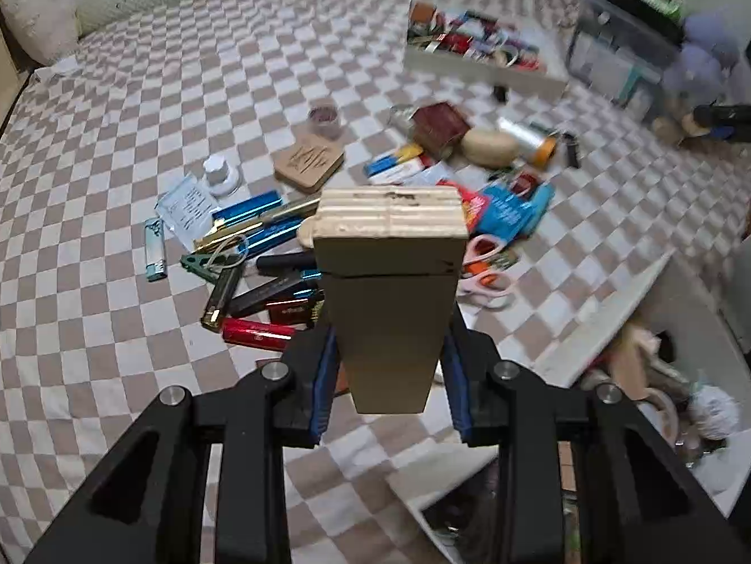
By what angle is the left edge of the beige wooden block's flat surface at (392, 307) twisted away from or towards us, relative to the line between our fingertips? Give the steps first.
Normal (right, down, forward): (-0.01, 0.77, -0.64)
Line between the fingertips: (1.00, 0.01, -0.02)
Result: 1 deg towards

